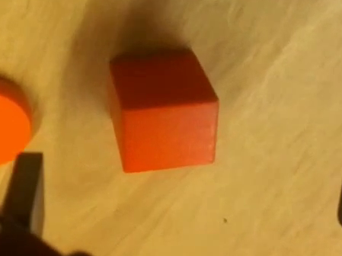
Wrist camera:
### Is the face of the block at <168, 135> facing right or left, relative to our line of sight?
right

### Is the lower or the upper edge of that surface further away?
lower

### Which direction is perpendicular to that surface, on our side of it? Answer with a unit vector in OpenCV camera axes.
(0.23, 0.57, -0.79)

